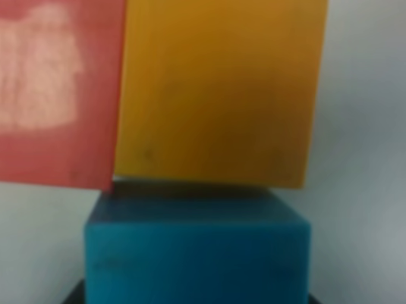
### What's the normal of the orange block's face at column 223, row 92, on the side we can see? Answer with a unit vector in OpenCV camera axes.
x=0.20, y=0.04, z=-0.98

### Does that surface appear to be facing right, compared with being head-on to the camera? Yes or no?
Yes

